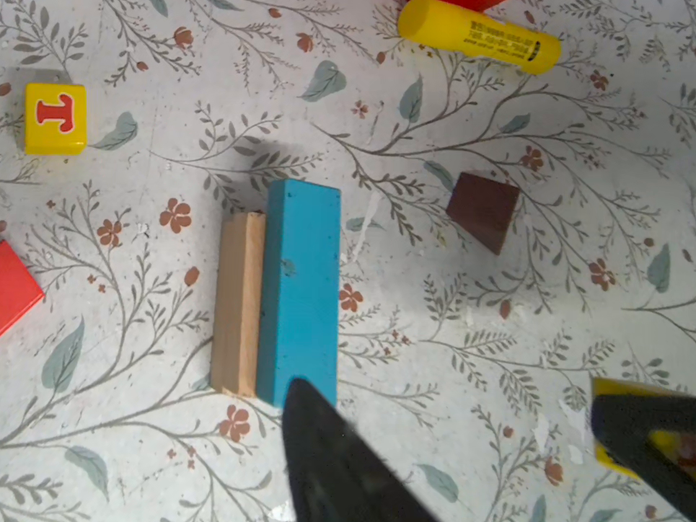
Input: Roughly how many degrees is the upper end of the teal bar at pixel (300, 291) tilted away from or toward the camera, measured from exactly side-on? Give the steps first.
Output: Ends: upper (308, 181); lower (292, 411)
Axis, lower to upper (right, down, forward): [0.10, -0.99, 0.11]
Result: away from the camera by 3 deg
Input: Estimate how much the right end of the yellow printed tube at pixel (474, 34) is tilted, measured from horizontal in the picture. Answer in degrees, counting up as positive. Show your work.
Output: Ends: right (558, 59); left (401, 12)
Result: -17
